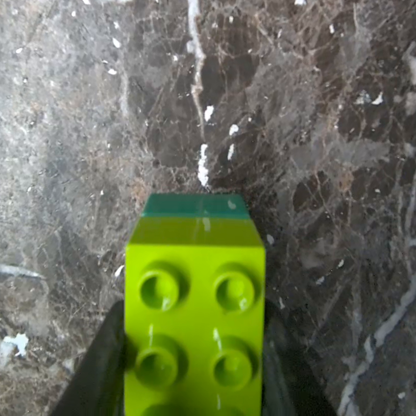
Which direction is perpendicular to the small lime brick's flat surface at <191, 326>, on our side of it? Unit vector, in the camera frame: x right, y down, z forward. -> x=-0.01, y=0.17, z=-0.99
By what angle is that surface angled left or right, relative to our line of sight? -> 3° left
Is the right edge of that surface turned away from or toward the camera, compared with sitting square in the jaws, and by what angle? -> 3° toward
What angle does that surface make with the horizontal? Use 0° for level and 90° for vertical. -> 9°
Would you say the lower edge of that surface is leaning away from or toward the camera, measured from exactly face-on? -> Away
